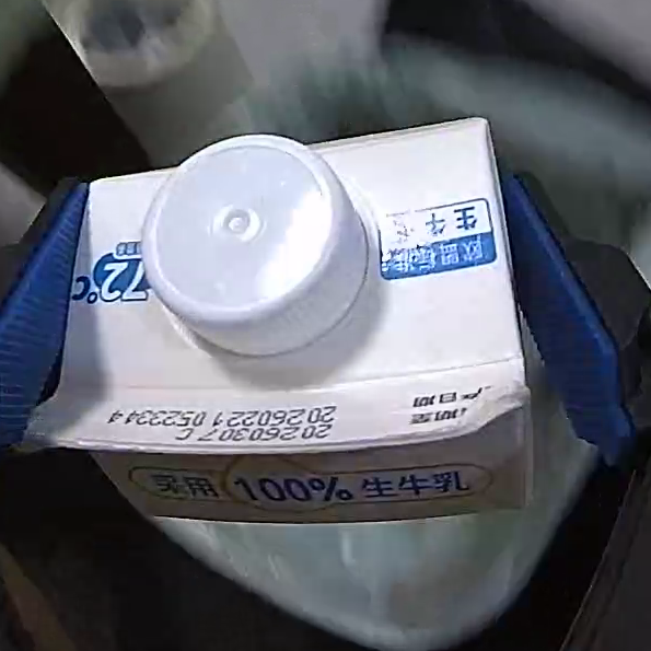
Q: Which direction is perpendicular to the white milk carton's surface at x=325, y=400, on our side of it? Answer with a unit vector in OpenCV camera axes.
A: x=-0.21, y=-0.38, z=-0.90
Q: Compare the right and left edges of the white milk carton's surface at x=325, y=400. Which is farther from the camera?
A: Left.
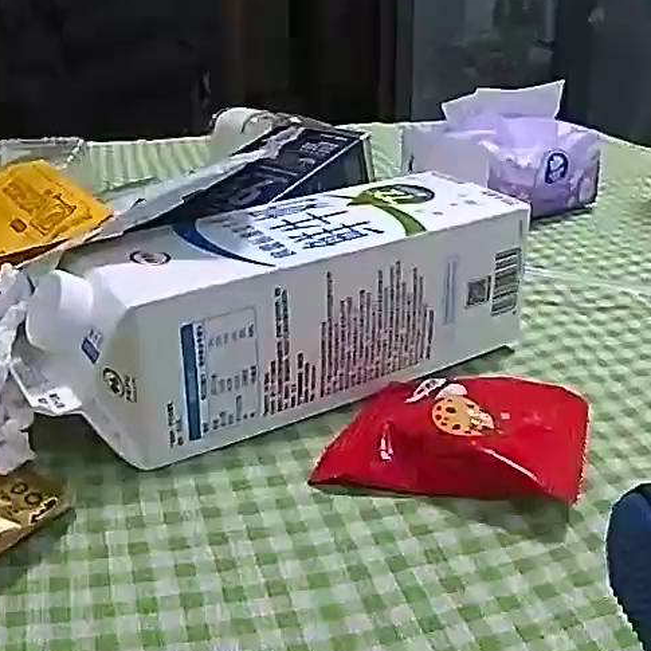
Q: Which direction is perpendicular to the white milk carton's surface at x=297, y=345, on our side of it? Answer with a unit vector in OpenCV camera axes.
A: x=0.56, y=0.35, z=-0.75
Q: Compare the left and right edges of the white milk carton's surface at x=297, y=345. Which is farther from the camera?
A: Right.
